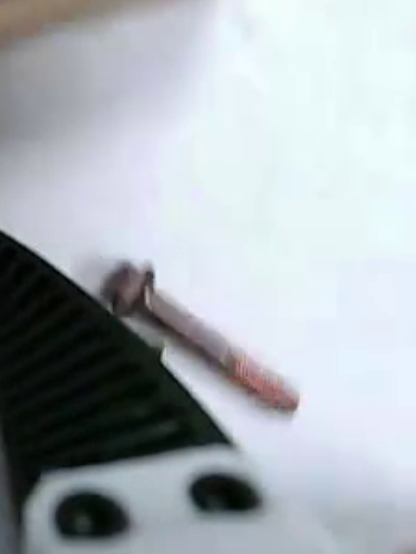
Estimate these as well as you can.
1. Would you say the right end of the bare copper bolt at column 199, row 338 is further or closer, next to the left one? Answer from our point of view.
further
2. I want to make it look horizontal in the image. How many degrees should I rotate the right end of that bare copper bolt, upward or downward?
turn it up by 36 deg
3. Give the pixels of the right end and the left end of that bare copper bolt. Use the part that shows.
column 296, row 409 and column 111, row 274
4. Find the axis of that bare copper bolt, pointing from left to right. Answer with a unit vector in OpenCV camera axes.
(0.76, 0.56, 0.34)
